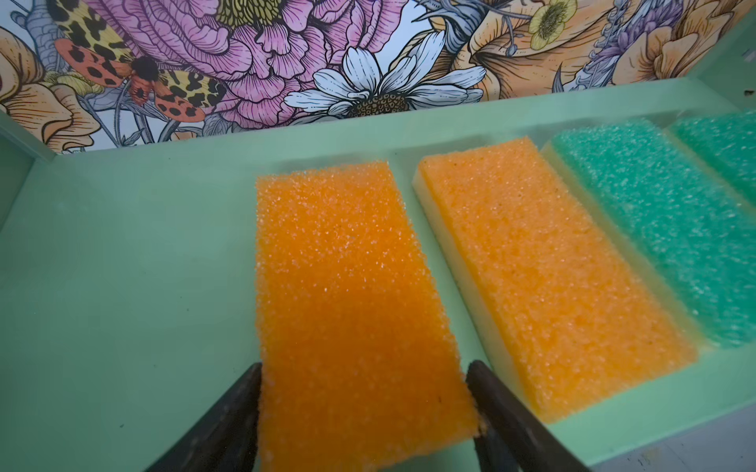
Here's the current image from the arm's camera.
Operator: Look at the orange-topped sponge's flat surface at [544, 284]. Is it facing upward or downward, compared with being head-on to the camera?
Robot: Up.
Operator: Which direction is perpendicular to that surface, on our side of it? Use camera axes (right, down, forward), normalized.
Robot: x=0.05, y=-0.48, z=-0.88
